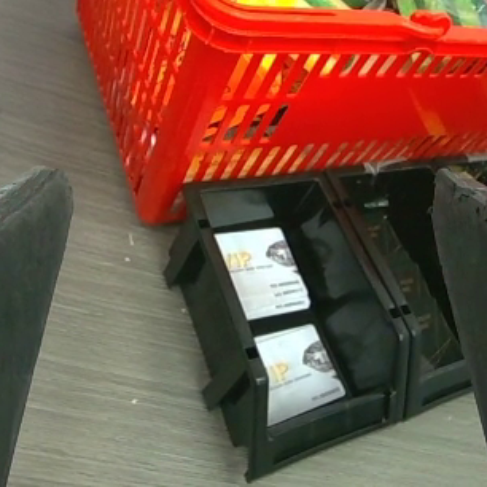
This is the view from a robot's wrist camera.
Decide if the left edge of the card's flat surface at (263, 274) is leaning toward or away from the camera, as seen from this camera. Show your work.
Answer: Normal (right, down, forward): [0.35, -0.50, -0.80]
Result: toward the camera
